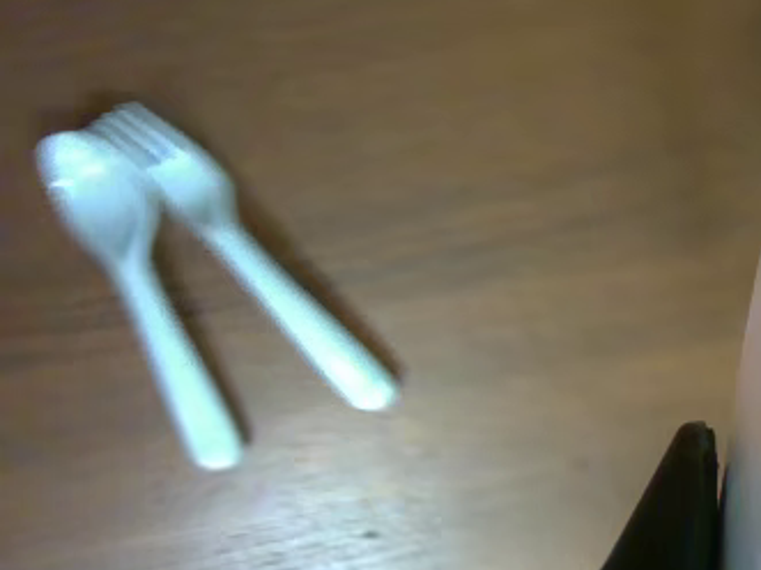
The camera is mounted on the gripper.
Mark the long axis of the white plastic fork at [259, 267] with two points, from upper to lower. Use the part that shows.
[121, 106] and [381, 409]

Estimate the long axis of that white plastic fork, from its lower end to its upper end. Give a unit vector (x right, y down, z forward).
(-0.60, -0.79, -0.12)

